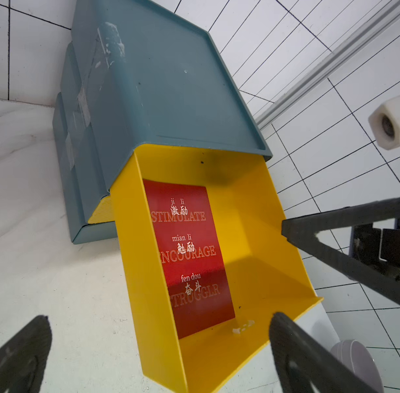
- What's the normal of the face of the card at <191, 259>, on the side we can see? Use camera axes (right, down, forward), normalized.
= (0.68, -0.32, -0.65)
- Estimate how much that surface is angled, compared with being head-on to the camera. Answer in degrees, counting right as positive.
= 42
